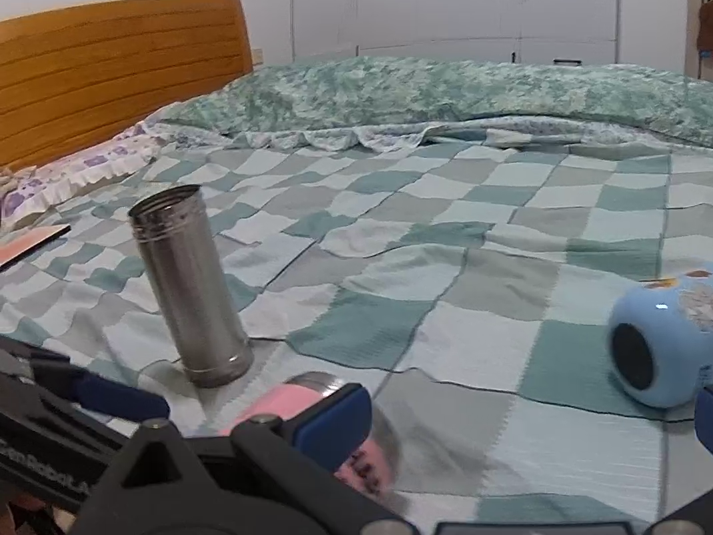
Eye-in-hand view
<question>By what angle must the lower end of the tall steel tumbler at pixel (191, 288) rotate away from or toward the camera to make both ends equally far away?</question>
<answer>Turn it 22 deg toward the camera</answer>
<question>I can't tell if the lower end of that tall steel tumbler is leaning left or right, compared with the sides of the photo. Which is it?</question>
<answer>Right</answer>
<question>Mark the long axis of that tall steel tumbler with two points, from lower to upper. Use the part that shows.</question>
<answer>(232, 381) and (158, 192)</answer>
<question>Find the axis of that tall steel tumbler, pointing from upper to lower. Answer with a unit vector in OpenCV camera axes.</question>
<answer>(0.23, 0.88, 0.42)</answer>
